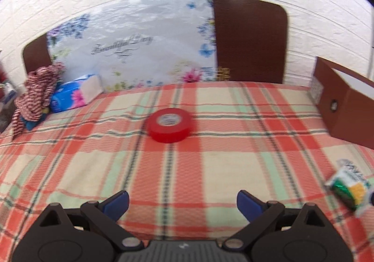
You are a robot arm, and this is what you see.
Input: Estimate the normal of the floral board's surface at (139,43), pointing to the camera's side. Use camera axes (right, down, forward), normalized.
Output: x=0.01, y=0.54, z=-0.84
